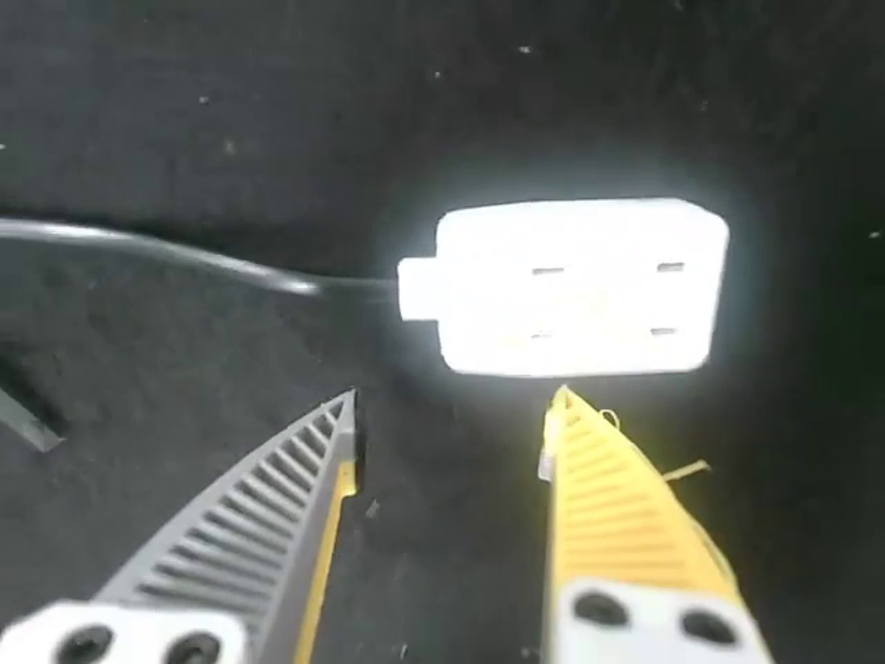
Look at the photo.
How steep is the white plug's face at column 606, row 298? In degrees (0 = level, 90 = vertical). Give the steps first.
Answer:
Normal (right, down, forward): x=0.08, y=0.27, z=-0.96
Up: x=0.05, y=0.33, z=-0.94
Result: 4 degrees.
